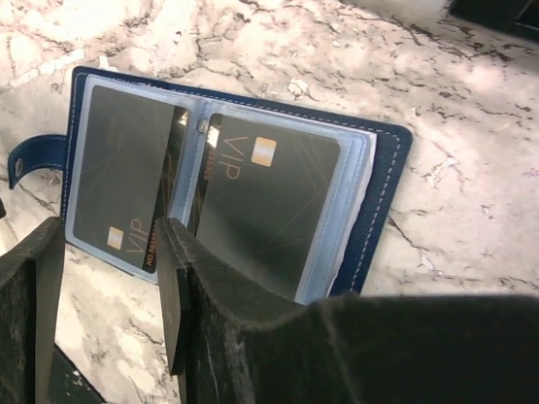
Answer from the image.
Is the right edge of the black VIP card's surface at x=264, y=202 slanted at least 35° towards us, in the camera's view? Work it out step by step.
Normal (right, down, forward): (-0.27, 0.19, -0.94)
Result: No

